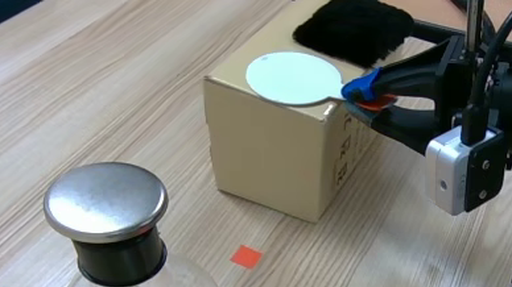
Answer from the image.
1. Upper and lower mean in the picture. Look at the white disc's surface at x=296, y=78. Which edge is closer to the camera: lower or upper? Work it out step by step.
Normal (right, down, forward): [-0.03, -0.78, -0.63]
Result: Lower.
